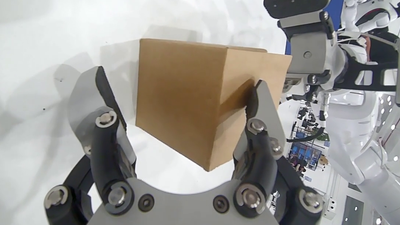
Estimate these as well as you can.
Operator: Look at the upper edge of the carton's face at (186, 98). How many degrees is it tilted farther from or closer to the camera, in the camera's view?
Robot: Closer to the camera by 13 degrees
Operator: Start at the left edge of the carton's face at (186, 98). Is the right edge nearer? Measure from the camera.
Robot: Yep
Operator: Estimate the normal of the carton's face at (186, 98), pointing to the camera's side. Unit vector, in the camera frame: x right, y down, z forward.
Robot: [-0.56, 0.25, -0.79]
